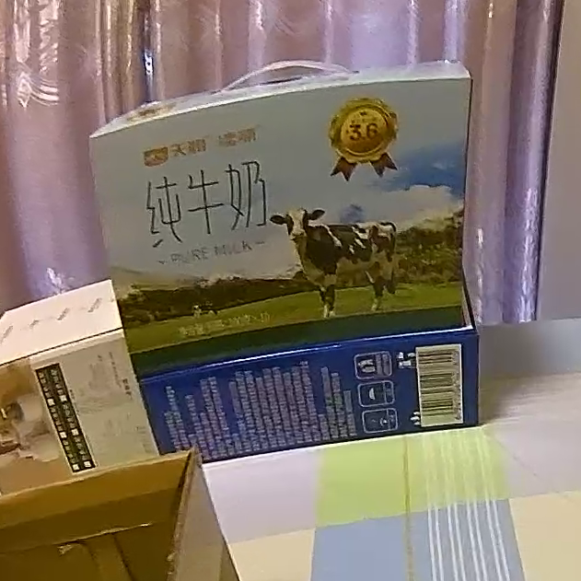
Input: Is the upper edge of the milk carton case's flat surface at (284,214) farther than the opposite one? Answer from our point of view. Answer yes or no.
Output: No.
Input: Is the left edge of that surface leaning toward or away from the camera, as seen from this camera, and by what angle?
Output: Away by 7 deg.
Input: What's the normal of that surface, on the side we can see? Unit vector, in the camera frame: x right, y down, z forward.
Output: [-0.10, 0.38, -0.92]
